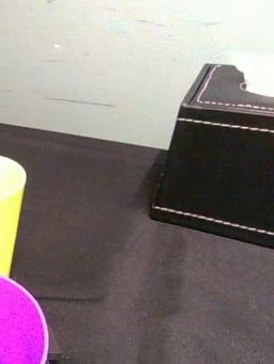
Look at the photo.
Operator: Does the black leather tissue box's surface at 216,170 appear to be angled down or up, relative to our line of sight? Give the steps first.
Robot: Normal (right, down, forward): x=-0.21, y=0.43, z=-0.88
Result: Down
